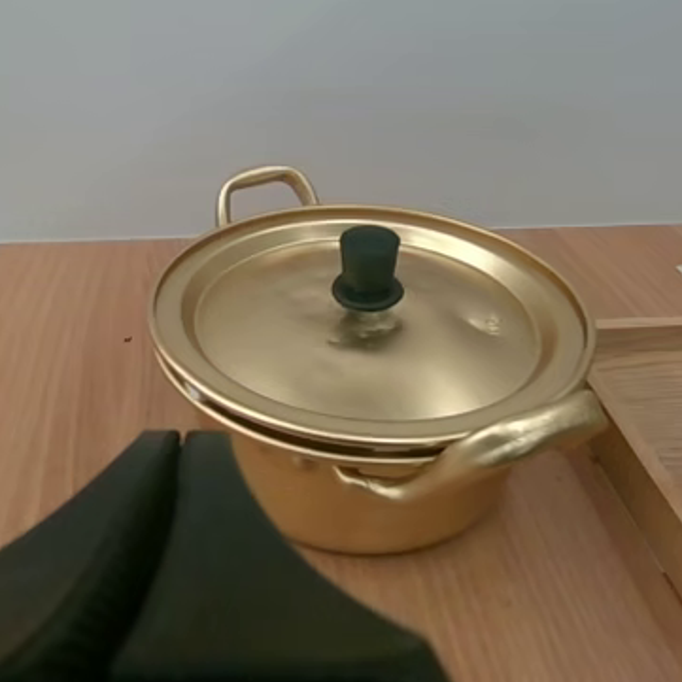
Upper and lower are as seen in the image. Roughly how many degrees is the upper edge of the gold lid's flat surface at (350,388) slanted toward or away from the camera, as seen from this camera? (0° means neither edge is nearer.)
53 deg away from the camera.
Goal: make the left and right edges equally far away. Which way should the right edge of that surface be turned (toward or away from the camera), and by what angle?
Turn it 5 deg toward the camera.
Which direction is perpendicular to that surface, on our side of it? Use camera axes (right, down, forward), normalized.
x=0.05, y=-0.83, z=-0.55
